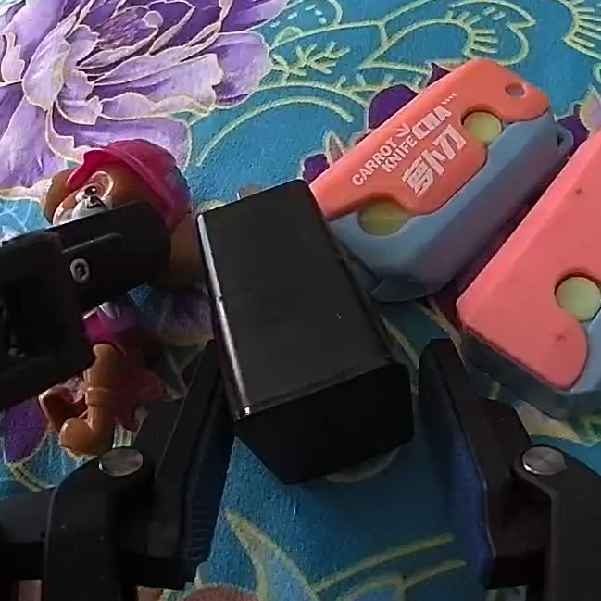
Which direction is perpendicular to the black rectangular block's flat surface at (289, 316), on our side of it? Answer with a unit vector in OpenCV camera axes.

x=-0.19, y=-0.57, z=-0.80

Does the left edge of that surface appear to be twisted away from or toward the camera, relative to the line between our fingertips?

Away from the camera.

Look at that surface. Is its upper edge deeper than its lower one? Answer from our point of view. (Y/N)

Y

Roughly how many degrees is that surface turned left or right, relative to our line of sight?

Left by 14°.

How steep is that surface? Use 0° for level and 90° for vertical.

9°.

